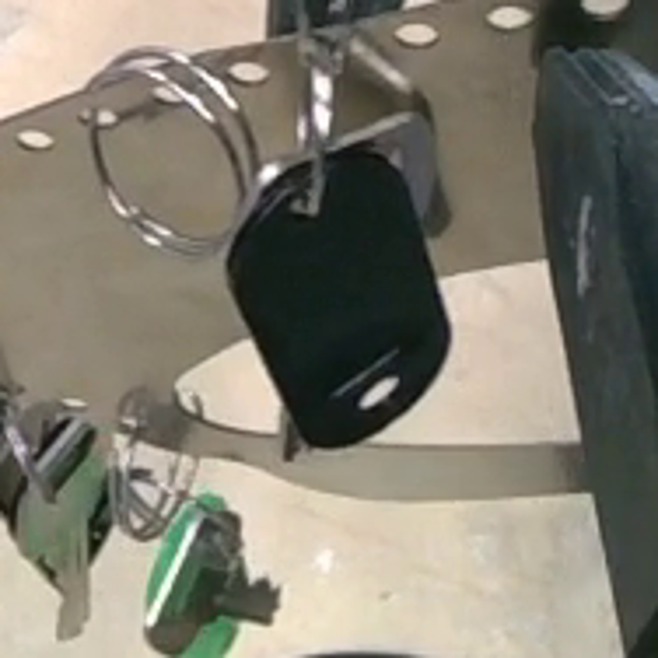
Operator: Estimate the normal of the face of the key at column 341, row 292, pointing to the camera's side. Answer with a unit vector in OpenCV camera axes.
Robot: [0.06, 0.47, -0.88]
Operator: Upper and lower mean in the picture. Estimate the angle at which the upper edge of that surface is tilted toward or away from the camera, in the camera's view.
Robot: toward the camera by 26°
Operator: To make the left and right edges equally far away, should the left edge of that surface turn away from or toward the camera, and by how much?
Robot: turn it away from the camera by 4°
